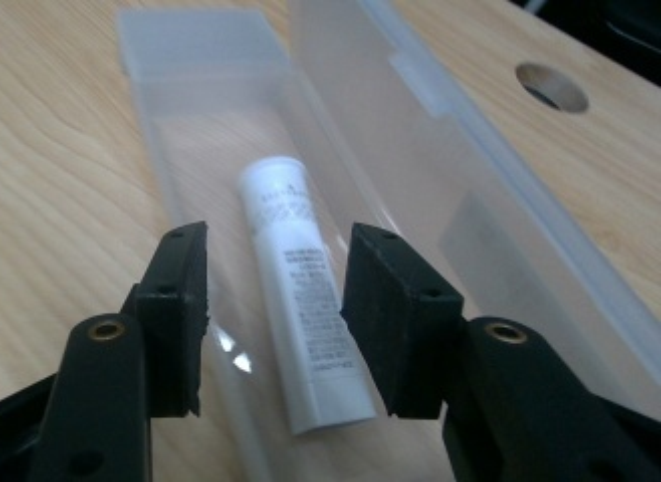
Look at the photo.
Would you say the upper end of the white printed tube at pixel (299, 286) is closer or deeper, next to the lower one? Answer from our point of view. deeper
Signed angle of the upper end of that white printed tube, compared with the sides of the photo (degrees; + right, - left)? -14
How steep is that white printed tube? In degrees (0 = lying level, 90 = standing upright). 2°
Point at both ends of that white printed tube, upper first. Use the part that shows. (267, 158) and (333, 426)
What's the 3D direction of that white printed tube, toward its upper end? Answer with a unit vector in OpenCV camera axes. x=-0.25, y=-0.86, z=0.43
